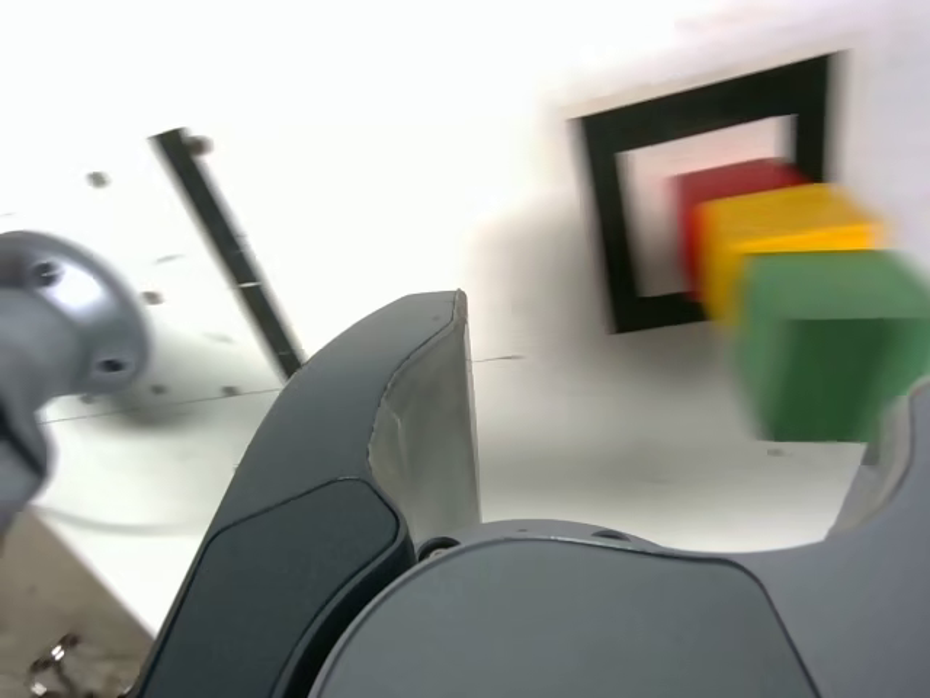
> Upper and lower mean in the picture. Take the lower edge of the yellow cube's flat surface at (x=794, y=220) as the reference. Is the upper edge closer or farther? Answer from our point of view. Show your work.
Normal (right, down, forward): [-0.24, -0.83, -0.50]
Result: Farther
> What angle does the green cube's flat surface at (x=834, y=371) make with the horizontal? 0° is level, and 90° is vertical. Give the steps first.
Normal (right, down, forward): [-0.23, 0.54, -0.81]
Up: [-0.15, 0.55, -0.82]
Result: 5°
